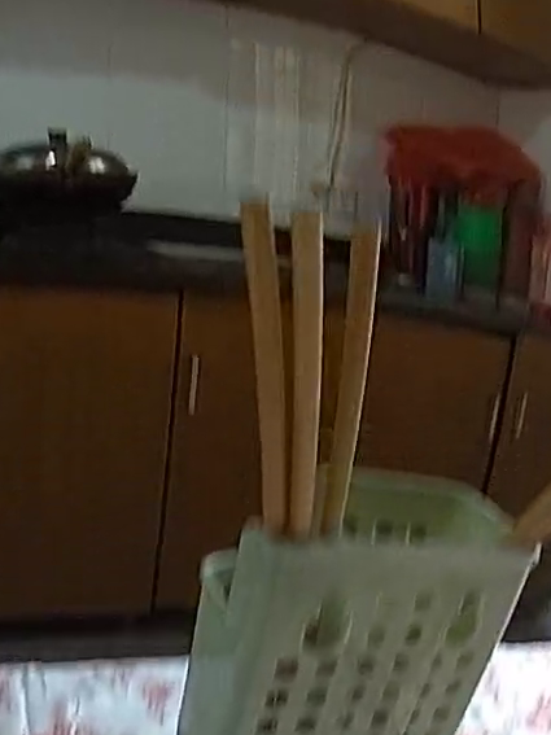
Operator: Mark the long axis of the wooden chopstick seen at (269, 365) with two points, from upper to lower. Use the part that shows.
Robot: (255, 200) and (274, 533)
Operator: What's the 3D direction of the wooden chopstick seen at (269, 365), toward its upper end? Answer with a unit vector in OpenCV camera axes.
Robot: x=-0.02, y=-0.81, z=-0.59
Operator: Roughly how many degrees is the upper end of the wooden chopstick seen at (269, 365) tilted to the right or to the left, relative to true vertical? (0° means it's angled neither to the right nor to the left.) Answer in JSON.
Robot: {"direction": "left", "degrees": 10}
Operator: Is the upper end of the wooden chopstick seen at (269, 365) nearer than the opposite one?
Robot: Yes
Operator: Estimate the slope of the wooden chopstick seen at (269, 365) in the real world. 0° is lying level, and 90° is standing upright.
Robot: 63°
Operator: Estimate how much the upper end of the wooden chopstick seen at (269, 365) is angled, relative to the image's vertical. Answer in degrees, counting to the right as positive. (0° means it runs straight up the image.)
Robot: -3
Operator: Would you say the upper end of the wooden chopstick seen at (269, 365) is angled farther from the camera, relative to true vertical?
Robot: No
